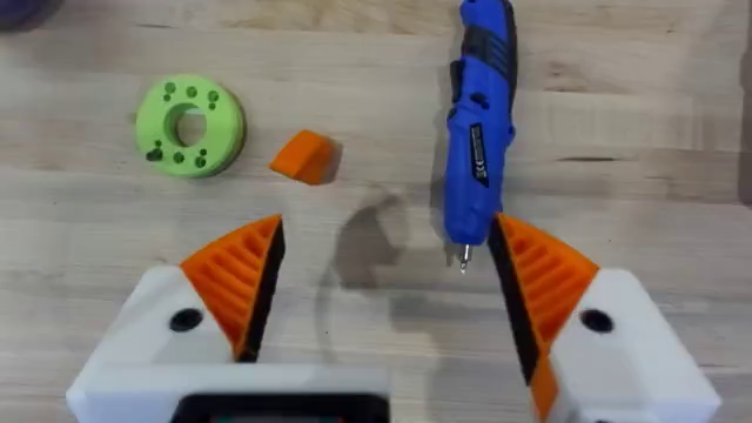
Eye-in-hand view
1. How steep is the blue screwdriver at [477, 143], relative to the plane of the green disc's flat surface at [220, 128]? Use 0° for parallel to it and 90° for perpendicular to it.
3°.
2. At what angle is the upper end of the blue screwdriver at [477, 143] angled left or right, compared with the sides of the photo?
Right by 6°.
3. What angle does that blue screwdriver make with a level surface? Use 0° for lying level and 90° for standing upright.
3°.
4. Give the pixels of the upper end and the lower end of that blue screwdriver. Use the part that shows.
[492, 0] and [463, 273]
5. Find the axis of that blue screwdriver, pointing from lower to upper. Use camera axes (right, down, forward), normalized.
(0.12, -0.99, 0.05)
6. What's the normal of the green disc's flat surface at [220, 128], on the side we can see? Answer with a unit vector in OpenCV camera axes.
(-0.04, 0.00, -1.00)
